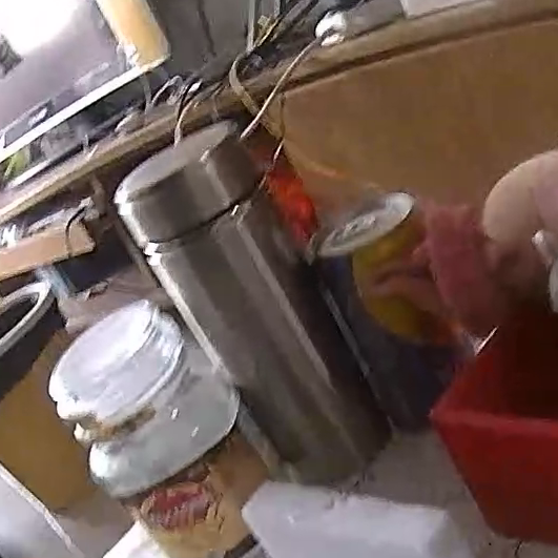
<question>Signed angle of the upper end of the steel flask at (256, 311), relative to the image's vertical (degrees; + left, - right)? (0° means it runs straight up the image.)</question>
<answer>27</answer>
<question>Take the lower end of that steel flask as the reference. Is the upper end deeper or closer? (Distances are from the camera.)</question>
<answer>Closer</answer>
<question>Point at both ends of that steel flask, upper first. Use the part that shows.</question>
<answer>(172, 142) and (345, 480)</answer>
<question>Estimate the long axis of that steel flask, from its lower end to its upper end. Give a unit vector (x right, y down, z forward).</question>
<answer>(-0.41, -0.84, -0.36)</answer>
